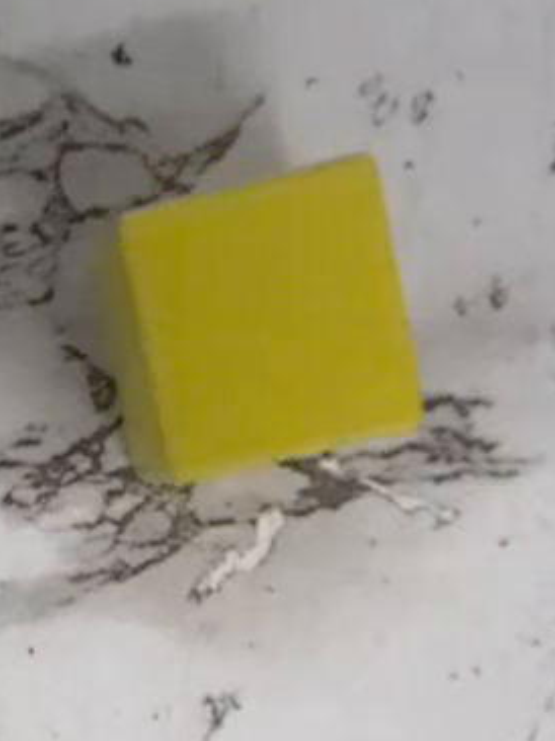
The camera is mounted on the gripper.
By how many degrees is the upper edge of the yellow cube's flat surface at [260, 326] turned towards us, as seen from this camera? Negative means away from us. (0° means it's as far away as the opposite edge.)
-4

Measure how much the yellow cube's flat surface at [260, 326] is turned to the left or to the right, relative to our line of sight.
13° right

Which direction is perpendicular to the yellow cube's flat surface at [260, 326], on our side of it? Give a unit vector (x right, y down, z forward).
[0.24, -0.04, -0.97]

